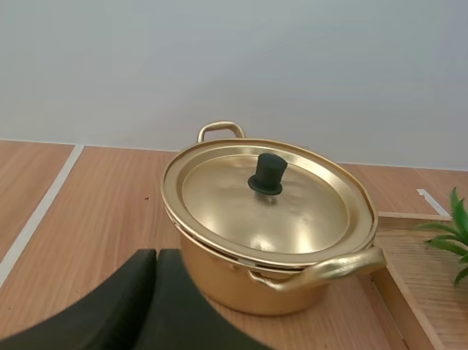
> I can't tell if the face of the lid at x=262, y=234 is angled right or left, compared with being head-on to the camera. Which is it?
Right
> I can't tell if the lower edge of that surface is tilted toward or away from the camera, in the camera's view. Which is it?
Toward
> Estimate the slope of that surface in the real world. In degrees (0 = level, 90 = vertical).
1 deg
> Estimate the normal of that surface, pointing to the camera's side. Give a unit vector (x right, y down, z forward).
[0.11, -0.85, -0.52]
